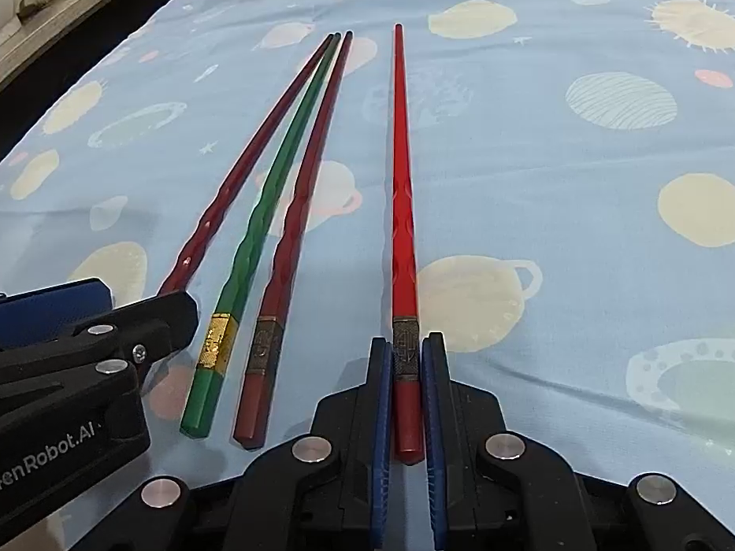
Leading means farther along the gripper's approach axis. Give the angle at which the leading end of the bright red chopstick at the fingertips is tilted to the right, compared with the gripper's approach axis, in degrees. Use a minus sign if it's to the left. -2
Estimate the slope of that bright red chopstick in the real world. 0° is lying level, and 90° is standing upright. 1 degree
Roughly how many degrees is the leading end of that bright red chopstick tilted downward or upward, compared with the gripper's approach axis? 31 degrees up
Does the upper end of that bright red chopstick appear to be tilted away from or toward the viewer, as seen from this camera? away
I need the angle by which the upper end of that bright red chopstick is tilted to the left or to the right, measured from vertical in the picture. 1 degree left
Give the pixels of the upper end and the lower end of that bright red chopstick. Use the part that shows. x=399, y=24 and x=407, y=464
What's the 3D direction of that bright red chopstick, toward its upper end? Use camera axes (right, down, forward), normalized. x=0.03, y=-0.78, z=0.63
